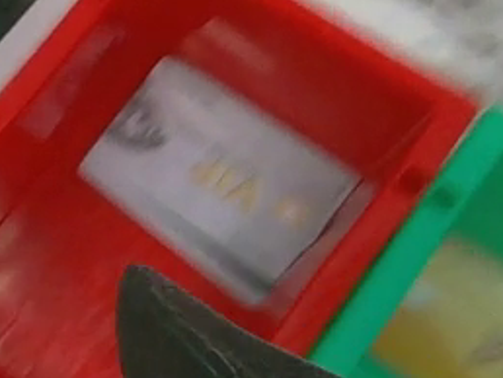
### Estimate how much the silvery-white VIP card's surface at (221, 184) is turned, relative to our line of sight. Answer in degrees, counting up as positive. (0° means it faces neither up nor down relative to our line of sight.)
16

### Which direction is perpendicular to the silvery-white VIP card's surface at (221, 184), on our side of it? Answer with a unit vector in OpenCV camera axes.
x=0.17, y=-0.27, z=-0.95

